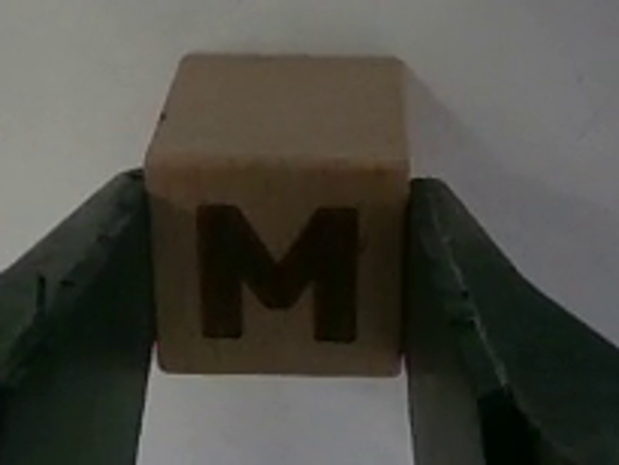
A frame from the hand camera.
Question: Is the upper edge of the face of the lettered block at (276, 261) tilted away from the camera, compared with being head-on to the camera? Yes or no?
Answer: No.

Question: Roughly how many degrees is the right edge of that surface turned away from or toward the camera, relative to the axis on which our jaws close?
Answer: 0 degrees.

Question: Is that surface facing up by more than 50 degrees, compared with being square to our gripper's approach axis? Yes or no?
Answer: No.

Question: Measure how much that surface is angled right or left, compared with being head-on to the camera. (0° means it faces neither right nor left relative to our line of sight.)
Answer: 4 degrees left.

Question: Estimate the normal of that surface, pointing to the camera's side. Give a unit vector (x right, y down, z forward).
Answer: [-0.03, 0.51, -0.86]

